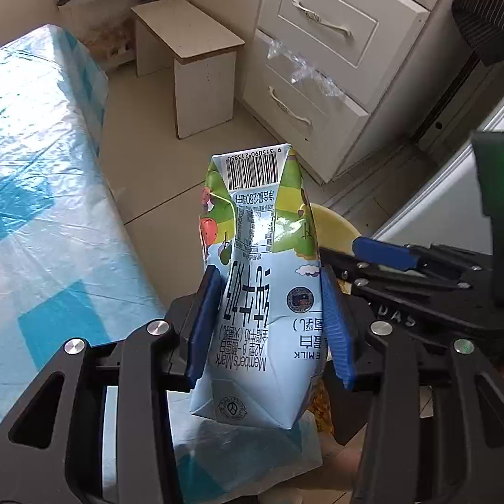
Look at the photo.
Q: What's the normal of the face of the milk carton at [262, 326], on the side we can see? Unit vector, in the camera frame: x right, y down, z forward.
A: x=-0.16, y=-0.39, z=-0.90
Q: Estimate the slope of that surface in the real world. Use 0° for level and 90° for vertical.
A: 16 degrees
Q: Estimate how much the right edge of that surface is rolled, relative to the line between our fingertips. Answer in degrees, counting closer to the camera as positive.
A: 8
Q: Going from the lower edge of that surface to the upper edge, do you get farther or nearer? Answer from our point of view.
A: Farther
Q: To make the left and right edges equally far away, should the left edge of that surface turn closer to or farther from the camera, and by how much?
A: Turn it closer to the camera by 8 degrees
